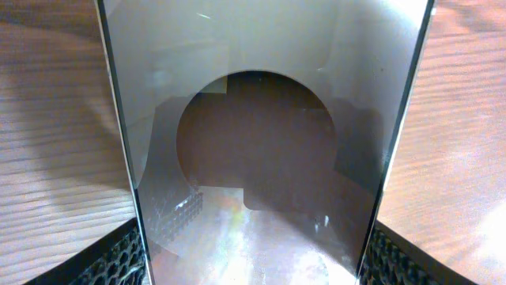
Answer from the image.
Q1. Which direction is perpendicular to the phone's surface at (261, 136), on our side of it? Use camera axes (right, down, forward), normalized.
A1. x=-0.04, y=0.42, z=-0.91

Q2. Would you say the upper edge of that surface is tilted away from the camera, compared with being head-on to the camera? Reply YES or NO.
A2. NO

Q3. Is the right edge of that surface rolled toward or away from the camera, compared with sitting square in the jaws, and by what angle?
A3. 1° toward

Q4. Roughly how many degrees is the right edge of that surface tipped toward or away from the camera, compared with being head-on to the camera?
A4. 0°

